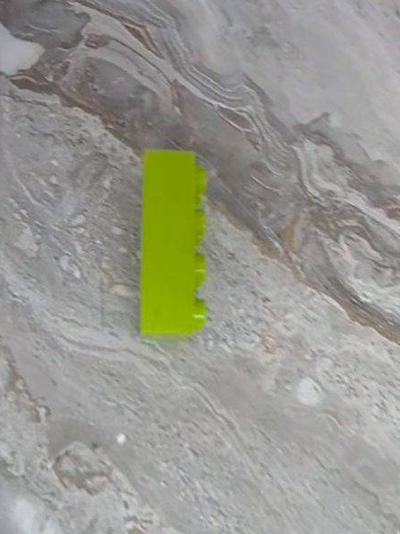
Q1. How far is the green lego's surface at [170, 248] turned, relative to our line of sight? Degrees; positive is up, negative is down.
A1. 12

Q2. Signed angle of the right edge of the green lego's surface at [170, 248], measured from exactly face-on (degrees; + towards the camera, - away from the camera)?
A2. 0

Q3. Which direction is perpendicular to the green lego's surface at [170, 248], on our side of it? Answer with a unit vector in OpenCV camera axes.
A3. (0.05, -0.18, -0.98)

